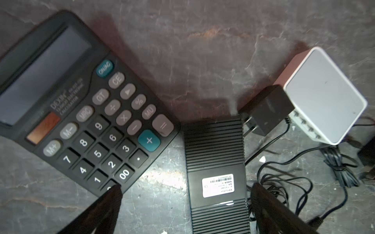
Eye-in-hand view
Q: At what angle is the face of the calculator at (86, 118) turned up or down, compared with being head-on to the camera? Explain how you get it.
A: Normal (right, down, forward): [0.24, 0.17, -0.96]
Result: 11 degrees down
